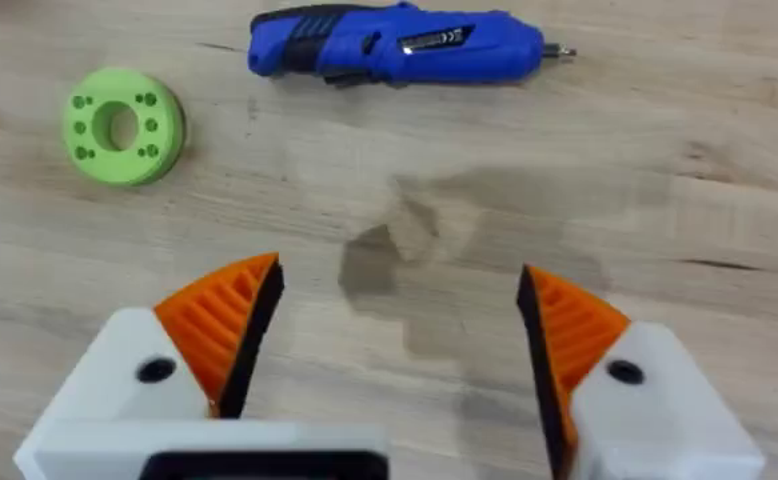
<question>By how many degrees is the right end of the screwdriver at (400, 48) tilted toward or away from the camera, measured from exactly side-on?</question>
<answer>7 degrees toward.</answer>
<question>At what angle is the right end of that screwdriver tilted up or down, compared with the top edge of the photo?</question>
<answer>2 degrees down.</answer>
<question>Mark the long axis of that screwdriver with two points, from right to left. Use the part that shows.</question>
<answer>(557, 53) and (246, 42)</answer>
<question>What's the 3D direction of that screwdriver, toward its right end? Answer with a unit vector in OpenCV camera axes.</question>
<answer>(0.99, 0.09, -0.11)</answer>
